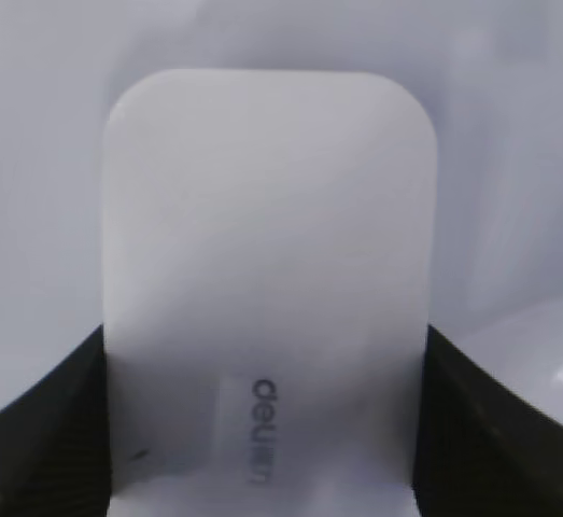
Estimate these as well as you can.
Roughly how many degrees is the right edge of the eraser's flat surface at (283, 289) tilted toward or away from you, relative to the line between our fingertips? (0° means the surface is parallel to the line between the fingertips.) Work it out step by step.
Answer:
Normal (right, down, forward): x=0.00, y=0.19, z=-0.98
Line between the fingertips: x=1.00, y=-0.01, z=0.06
Result: 3 degrees toward me
